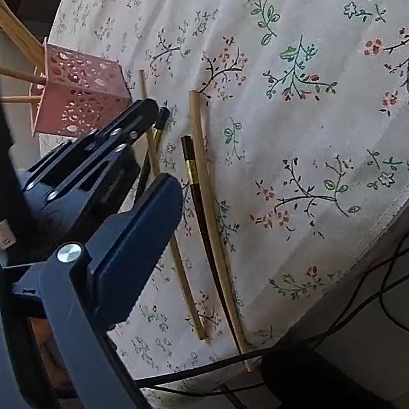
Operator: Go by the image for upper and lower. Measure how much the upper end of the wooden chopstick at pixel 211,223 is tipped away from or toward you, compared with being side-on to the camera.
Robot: 0°
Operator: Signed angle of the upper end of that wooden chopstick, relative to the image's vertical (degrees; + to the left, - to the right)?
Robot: 11
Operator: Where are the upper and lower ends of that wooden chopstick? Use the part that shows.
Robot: 192,89 and 244,353
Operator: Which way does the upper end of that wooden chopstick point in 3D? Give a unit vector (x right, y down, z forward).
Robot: x=-0.15, y=-0.99, z=0.05
